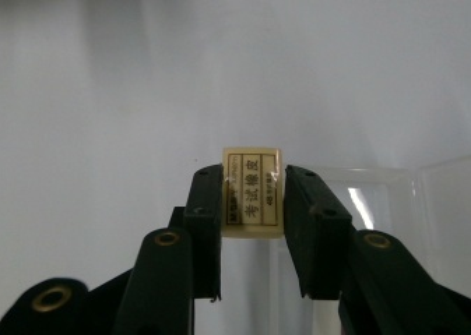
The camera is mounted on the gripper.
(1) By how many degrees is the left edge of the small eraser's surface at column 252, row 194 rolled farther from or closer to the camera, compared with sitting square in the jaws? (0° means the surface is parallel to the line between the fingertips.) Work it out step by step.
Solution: Normal (right, down, forward): (-0.03, -0.33, -0.94)
Line between the fingertips: (1.00, 0.01, 0.05)
Result: 5° farther.
